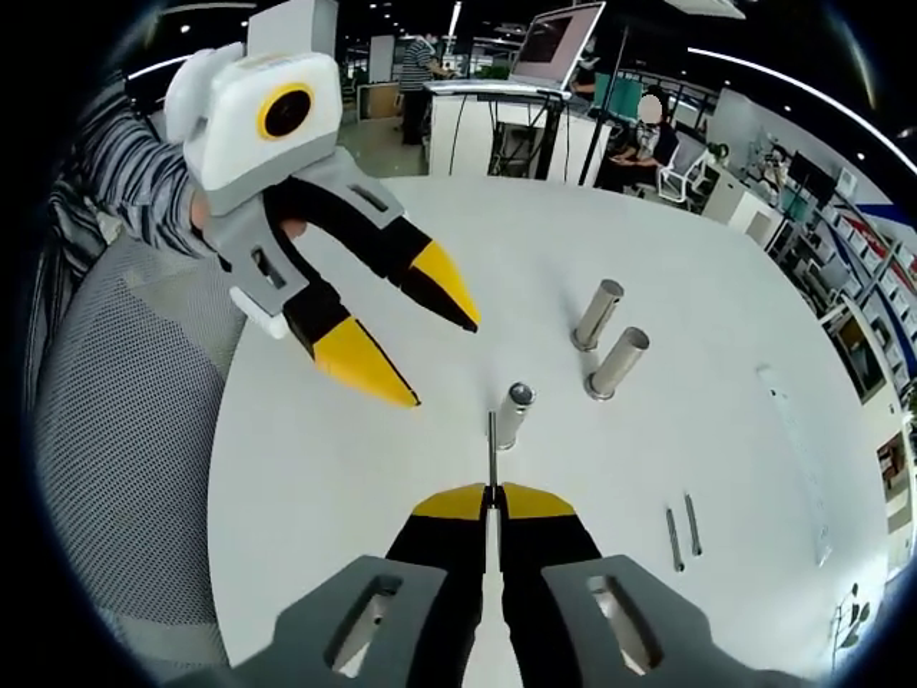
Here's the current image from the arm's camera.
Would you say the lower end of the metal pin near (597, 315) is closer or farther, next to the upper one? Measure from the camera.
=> farther
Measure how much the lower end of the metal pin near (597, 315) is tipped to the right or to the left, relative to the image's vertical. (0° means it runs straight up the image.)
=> left by 29°
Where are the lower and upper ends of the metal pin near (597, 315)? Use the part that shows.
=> (578, 349) and (615, 281)
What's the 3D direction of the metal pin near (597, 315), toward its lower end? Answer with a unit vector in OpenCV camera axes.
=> [-0.06, 0.62, 0.78]
